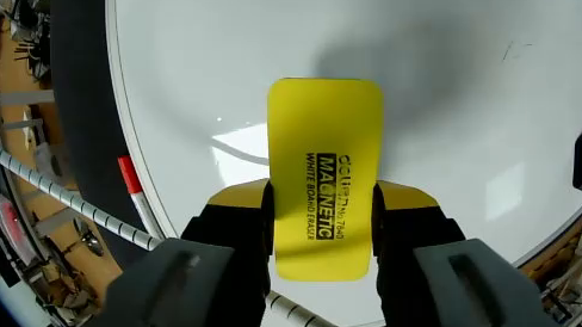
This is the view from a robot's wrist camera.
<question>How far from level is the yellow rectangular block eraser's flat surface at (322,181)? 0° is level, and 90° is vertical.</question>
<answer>3°</answer>
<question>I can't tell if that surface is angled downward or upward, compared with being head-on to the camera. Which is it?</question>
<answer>Downward</answer>
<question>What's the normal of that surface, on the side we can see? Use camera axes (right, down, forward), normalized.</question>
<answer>(-0.10, 0.30, -0.95)</answer>
